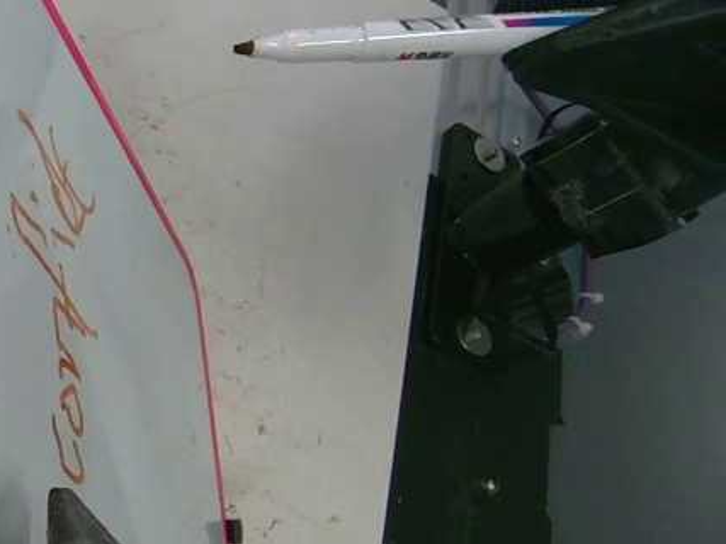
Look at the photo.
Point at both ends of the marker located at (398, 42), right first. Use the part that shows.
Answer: (598, 32) and (233, 49)
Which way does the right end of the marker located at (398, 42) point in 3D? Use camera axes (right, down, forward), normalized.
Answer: x=0.89, y=-0.01, z=0.46
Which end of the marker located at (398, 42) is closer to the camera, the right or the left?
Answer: left
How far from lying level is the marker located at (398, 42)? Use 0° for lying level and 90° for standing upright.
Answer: 18 degrees
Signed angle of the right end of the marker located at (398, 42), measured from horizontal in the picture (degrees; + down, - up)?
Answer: -3
